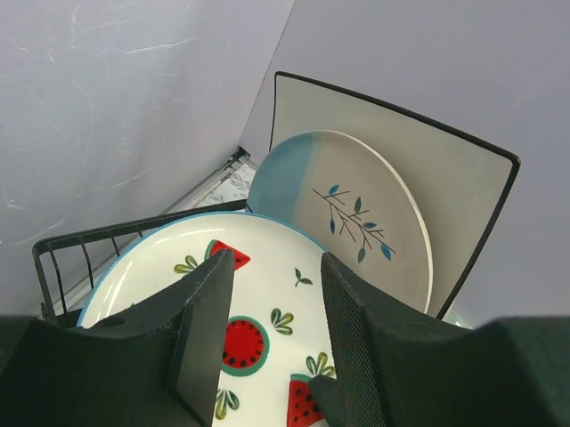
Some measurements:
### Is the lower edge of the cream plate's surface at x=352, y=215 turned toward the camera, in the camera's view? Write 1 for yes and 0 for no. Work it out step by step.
Normal (right, down, forward): x=-0.74, y=0.16, z=-0.65
Result: 0

